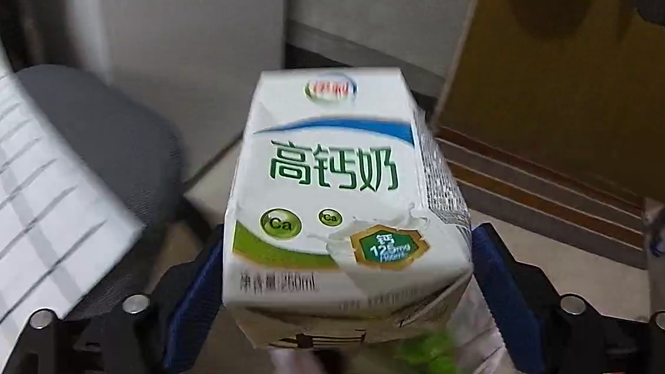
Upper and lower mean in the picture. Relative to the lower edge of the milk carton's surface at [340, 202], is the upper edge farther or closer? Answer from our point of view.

farther

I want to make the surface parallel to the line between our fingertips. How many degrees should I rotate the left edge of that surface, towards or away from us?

turn it away from us by 3°

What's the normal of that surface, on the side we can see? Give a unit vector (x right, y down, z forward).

[0.03, -0.59, -0.81]

